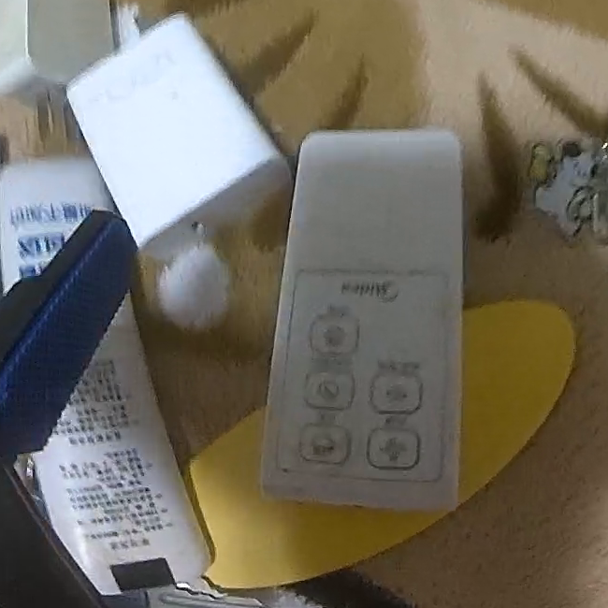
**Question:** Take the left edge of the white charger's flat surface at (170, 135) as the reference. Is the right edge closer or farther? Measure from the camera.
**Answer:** closer

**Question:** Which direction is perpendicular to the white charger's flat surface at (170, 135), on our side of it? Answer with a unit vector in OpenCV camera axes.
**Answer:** x=-0.17, y=-0.06, z=-0.98

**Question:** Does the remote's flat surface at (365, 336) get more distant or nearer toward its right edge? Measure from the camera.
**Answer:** nearer

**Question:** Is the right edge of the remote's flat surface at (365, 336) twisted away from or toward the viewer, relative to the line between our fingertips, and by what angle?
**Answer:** 7 deg toward the viewer

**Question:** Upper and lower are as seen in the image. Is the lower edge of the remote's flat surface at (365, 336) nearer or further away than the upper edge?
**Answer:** nearer

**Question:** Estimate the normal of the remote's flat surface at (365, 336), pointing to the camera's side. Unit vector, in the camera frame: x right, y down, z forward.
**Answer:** x=-0.23, y=-0.23, z=-0.95

